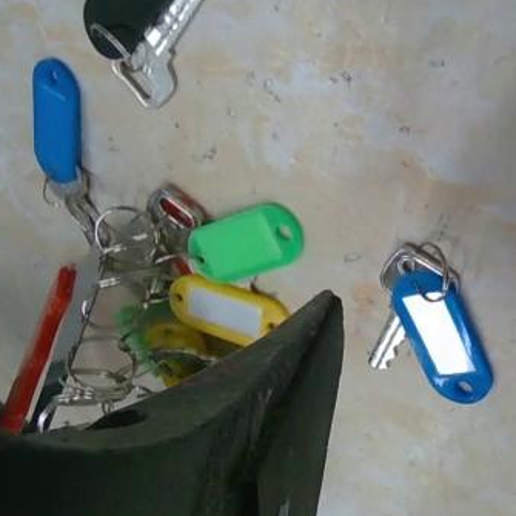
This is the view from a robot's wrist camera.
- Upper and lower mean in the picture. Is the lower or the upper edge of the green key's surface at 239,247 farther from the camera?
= lower
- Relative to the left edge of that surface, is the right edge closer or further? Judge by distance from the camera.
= closer
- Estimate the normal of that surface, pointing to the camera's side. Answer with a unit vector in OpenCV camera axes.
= (-0.57, 0.41, -0.71)
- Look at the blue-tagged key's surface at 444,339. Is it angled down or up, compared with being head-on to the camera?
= down
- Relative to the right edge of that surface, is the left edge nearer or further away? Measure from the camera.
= further away
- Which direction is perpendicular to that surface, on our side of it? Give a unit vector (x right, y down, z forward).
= (-0.58, 0.45, -0.68)
